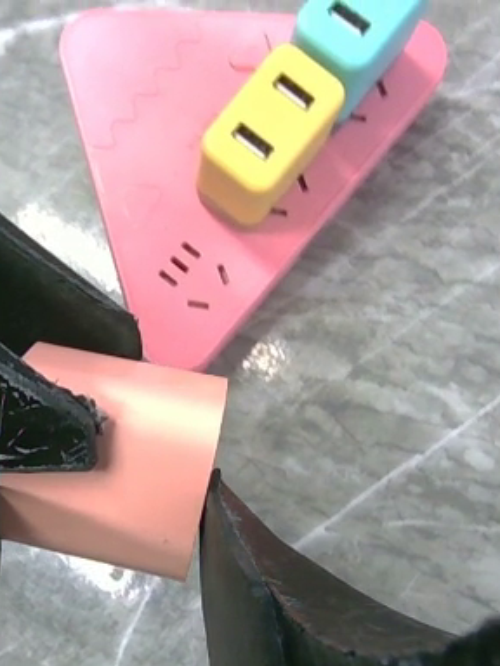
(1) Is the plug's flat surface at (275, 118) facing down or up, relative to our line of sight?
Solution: up
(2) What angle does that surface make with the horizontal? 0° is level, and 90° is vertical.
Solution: 12 degrees
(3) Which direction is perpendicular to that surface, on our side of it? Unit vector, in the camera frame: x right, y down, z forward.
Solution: [0.09, -0.11, -0.99]
